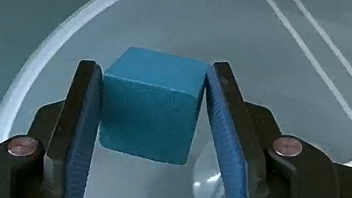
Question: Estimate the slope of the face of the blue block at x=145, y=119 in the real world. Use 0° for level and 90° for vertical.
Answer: 57 degrees

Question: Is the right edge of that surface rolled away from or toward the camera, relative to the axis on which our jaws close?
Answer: toward the camera

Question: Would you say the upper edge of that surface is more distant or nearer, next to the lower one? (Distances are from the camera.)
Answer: nearer

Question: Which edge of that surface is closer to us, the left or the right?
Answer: the right edge

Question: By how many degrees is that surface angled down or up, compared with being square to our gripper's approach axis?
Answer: up by 5 degrees

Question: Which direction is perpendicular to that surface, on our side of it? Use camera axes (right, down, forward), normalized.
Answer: x=-0.18, y=0.48, z=-0.86

